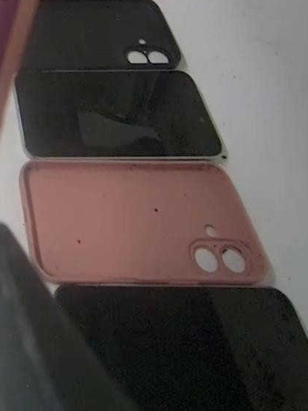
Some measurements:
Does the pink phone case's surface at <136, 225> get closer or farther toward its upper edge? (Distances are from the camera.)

farther

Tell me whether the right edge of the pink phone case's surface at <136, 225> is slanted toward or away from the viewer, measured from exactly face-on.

away

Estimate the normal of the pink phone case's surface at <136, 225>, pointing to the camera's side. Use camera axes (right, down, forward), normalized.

x=0.37, y=-0.35, z=-0.86

